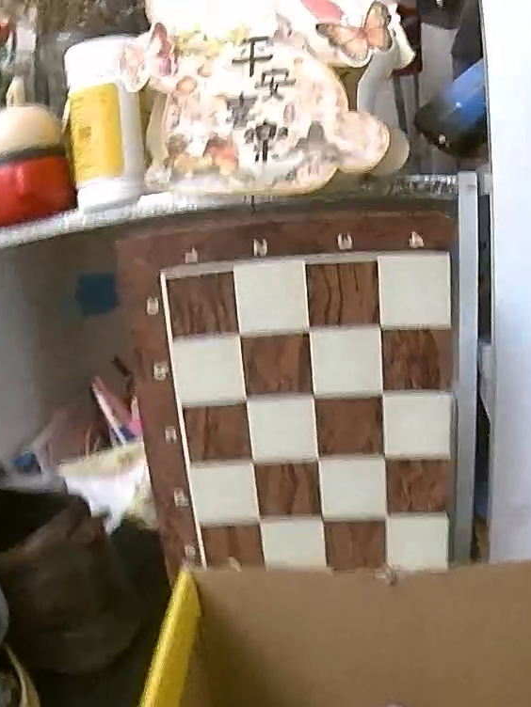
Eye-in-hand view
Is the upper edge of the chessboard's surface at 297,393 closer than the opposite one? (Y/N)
Y
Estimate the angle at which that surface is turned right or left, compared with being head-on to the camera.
6° left.
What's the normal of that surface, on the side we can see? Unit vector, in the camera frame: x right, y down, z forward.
(-0.15, 0.21, -0.97)
